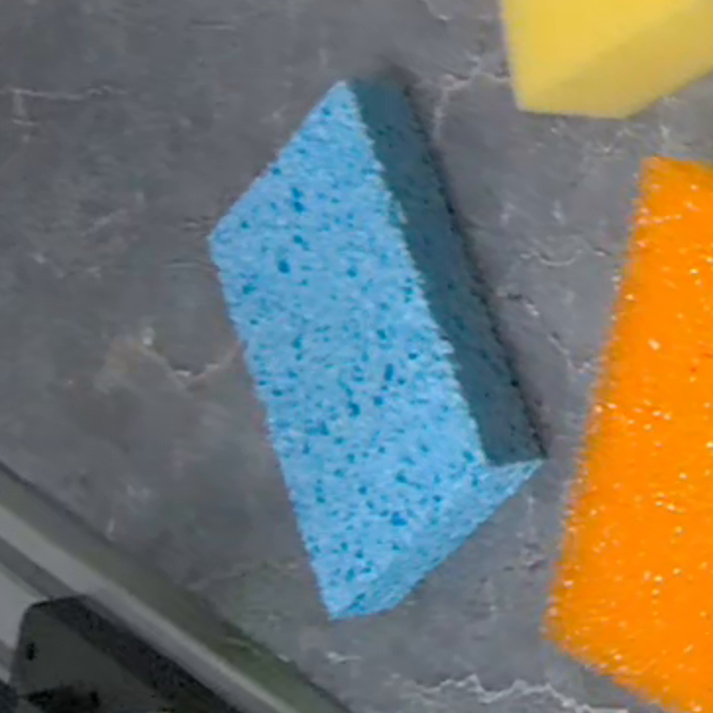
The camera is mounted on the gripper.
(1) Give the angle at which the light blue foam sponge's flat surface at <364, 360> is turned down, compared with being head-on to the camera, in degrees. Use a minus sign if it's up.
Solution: 3
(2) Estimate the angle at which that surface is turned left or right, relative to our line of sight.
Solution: 60° left
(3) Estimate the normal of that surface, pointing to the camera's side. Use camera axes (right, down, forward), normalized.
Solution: x=-0.87, y=0.03, z=-0.50
